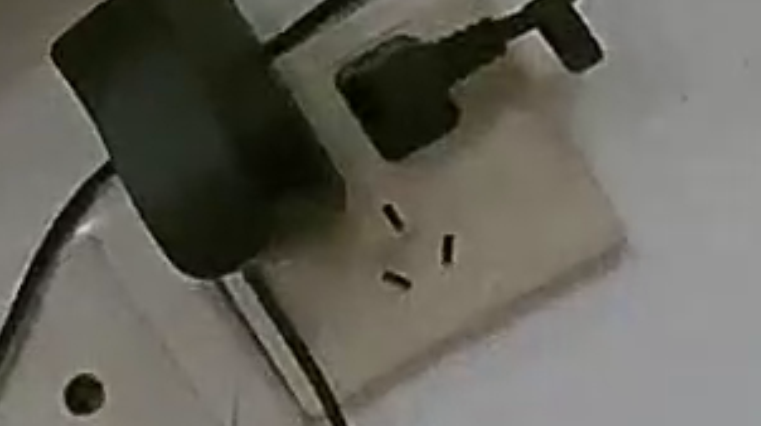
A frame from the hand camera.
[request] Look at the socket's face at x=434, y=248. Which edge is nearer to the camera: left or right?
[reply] Right
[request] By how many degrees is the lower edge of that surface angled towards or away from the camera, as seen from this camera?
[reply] Away by 6 degrees
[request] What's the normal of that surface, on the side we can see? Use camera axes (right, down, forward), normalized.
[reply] [-0.17, 0.09, -0.98]
